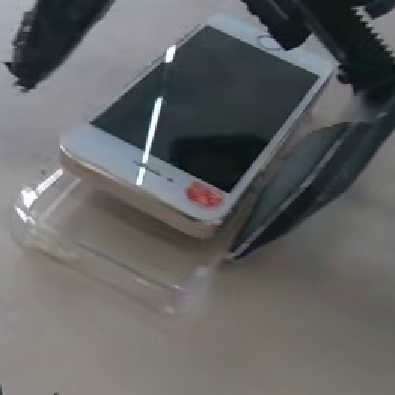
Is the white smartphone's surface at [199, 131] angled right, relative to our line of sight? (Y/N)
Y
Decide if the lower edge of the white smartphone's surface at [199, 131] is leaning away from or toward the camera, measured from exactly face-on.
toward the camera
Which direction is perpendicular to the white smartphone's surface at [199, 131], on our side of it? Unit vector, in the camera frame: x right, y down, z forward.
[0.19, -0.76, -0.61]
